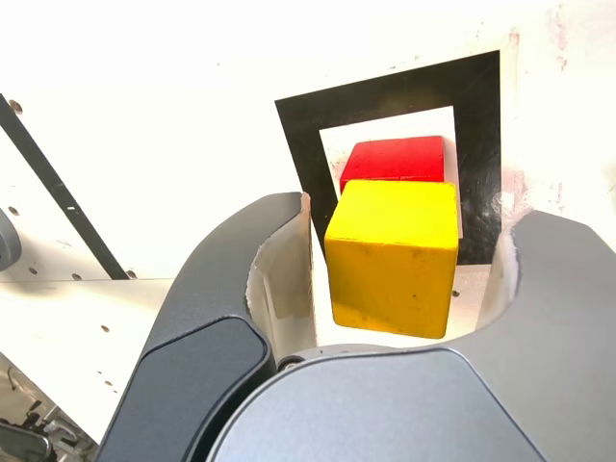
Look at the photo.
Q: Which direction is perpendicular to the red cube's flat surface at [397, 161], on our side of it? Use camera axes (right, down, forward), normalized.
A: [-0.19, -0.81, -0.56]
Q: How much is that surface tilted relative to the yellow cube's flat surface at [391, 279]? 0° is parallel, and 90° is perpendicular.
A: 79 deg.
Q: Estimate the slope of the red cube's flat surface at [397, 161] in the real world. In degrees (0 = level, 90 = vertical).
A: 89 deg.
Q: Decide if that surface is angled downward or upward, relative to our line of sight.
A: Up.
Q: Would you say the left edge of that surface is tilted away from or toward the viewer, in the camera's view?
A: Away.
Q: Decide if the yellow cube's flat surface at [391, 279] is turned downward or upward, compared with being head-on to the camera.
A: Down.
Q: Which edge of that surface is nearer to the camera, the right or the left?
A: Right.
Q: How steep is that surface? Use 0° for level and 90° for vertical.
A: 10 deg.
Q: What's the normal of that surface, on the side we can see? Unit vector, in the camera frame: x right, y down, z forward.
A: [-0.31, 0.43, -0.85]
